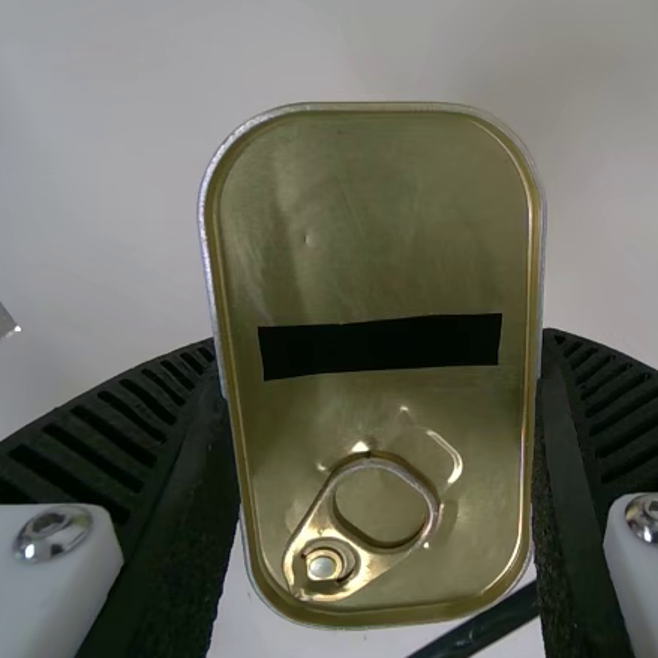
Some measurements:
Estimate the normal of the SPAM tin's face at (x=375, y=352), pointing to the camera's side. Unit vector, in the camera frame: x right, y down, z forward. (-0.07, 0.22, -0.97)
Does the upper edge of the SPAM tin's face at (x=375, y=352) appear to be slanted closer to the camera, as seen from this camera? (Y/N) Y
